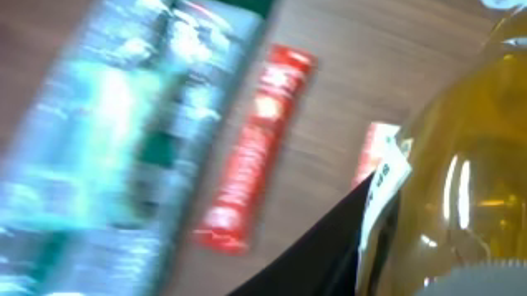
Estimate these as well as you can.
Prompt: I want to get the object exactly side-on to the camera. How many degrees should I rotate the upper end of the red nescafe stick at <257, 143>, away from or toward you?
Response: turn it toward me by 1 degree

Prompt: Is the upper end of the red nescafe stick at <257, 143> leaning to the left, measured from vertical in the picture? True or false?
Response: false

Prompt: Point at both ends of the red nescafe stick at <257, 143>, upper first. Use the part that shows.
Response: <293, 48> and <215, 251>

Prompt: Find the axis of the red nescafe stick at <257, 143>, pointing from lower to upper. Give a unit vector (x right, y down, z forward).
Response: [0.30, -0.96, 0.02]

